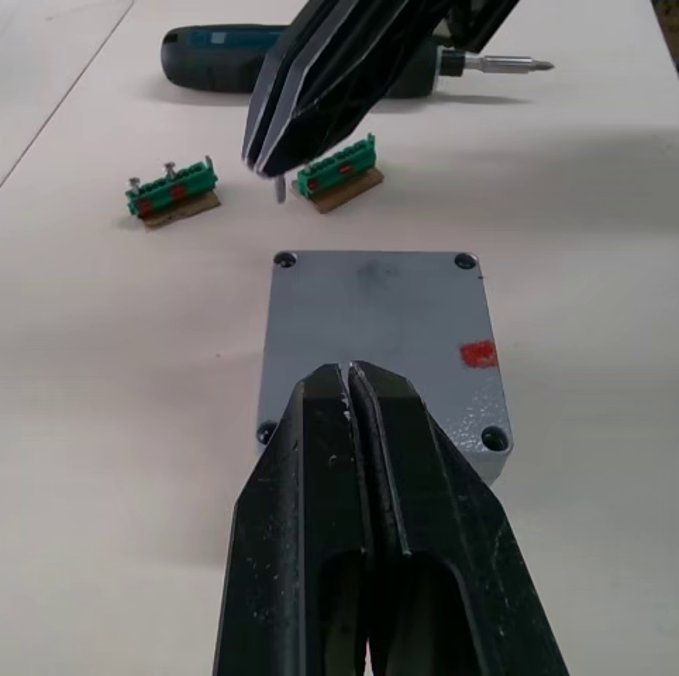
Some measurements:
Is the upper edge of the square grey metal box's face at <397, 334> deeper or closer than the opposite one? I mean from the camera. Deeper
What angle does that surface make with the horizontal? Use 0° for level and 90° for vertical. 1°
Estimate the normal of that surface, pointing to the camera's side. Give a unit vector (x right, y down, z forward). (0.02, -0.58, -0.81)
